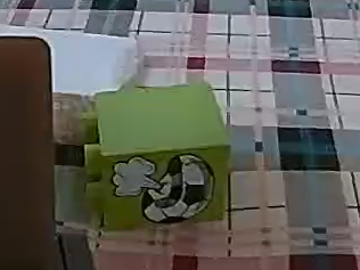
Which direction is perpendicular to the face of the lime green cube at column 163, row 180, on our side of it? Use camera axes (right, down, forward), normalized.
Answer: (0.15, 0.60, -0.79)
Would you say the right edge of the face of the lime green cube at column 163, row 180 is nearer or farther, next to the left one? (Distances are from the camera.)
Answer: farther
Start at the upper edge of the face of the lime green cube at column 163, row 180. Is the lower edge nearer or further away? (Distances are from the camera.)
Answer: further away
